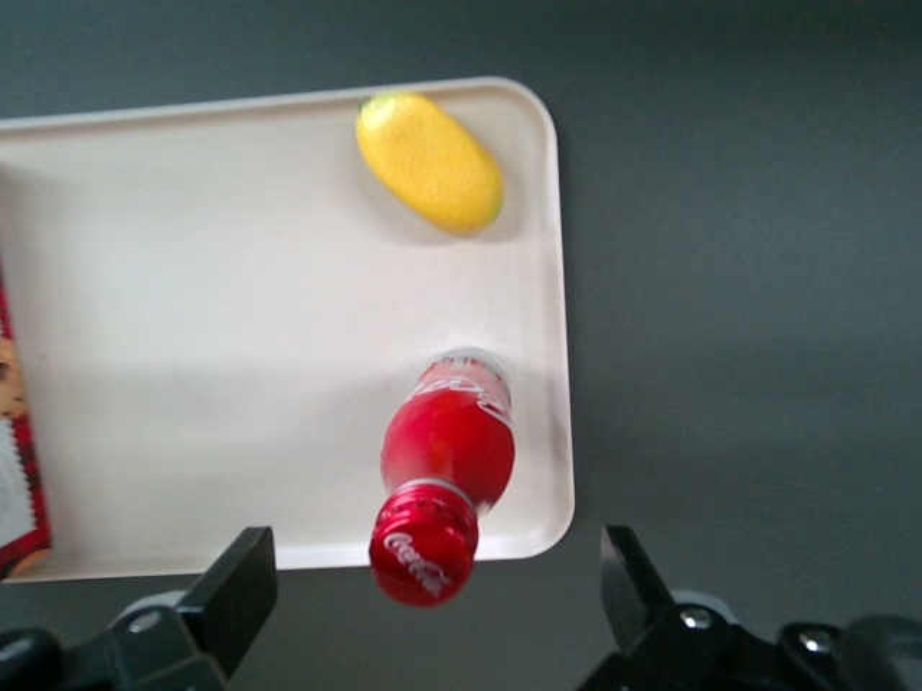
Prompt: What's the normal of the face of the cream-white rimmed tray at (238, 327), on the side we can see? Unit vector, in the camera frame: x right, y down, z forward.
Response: (-0.03, 0.14, -0.99)

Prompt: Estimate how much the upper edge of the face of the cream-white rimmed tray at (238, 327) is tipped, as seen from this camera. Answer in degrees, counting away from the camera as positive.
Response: -7

